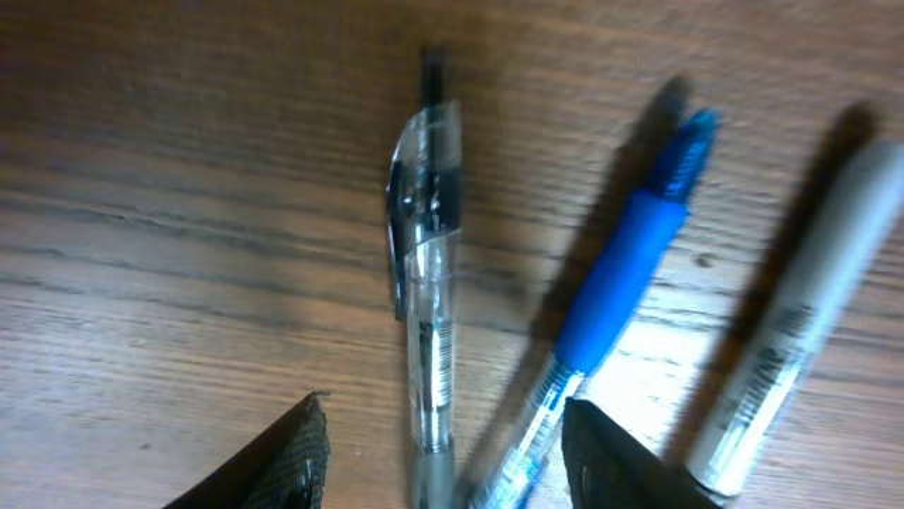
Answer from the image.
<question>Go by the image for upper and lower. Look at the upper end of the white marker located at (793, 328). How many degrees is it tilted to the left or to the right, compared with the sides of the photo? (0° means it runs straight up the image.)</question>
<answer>30° right.</answer>
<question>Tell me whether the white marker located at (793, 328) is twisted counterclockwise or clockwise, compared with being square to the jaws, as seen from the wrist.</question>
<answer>CW.</answer>
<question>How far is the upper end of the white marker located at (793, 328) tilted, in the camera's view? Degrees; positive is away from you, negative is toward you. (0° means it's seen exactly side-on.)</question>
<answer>-17</answer>
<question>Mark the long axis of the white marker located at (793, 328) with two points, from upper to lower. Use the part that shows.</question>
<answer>(898, 145) and (701, 490)</answer>
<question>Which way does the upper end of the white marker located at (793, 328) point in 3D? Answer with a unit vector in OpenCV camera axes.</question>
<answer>[0.23, -0.91, -0.34]</answer>
